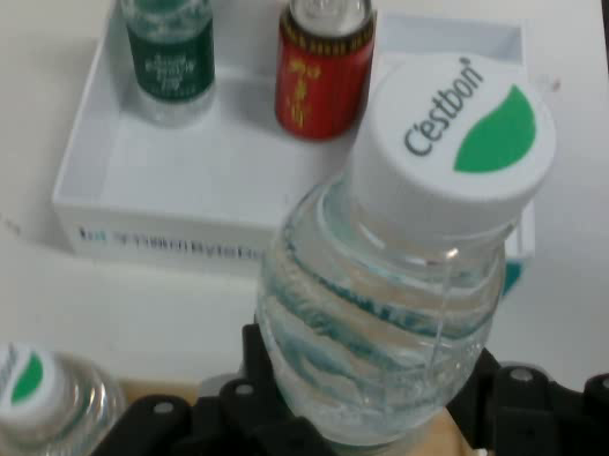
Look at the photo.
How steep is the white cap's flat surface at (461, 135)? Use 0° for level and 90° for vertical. 2°
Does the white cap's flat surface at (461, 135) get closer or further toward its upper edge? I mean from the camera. further
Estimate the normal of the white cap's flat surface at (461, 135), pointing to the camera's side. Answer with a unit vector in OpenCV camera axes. [0.06, -0.48, -0.88]
